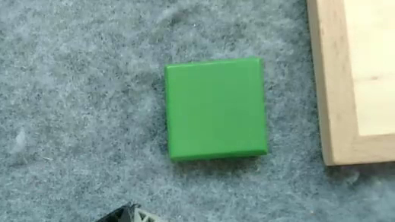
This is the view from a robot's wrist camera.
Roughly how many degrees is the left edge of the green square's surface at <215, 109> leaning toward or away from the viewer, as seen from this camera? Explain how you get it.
Normal (right, down, forward): (0.03, -0.21, -0.98)
Result: 4° toward
